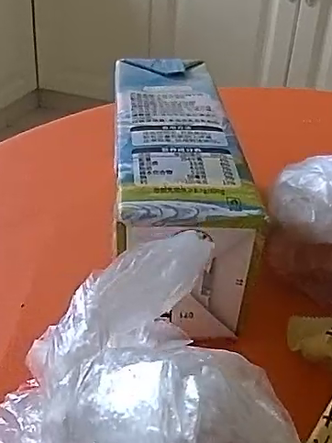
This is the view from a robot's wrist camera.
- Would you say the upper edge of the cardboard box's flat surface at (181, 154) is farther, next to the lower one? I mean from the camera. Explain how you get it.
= Normal (right, down, forward): (0.05, -0.80, -0.59)
Result: Yes
